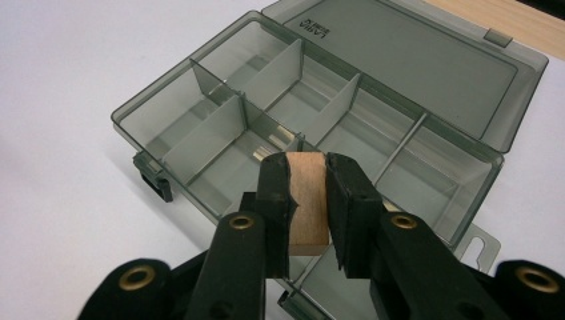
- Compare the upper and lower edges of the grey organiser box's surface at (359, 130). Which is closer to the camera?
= lower
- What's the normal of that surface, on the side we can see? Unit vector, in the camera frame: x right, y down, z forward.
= x=-0.02, y=-0.42, z=-0.91
